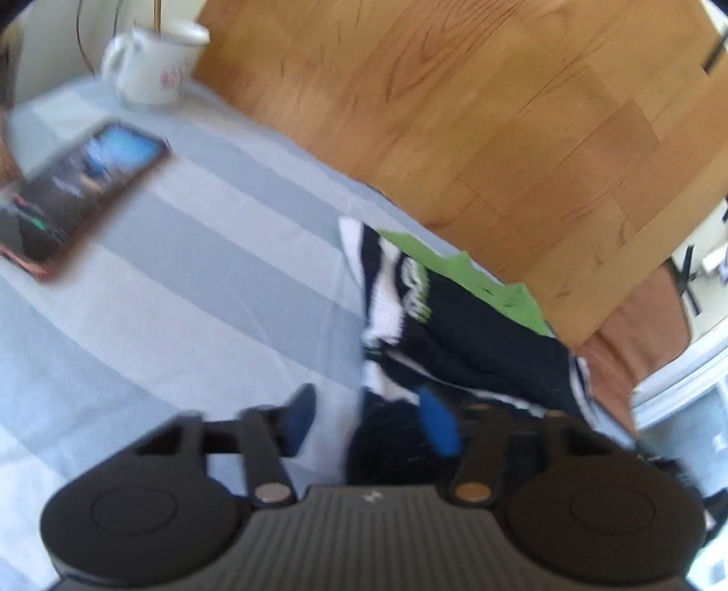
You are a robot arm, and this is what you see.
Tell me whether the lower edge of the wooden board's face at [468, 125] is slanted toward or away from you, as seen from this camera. Away
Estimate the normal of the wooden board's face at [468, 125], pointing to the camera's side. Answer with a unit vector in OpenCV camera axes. [-0.12, 0.63, -0.77]
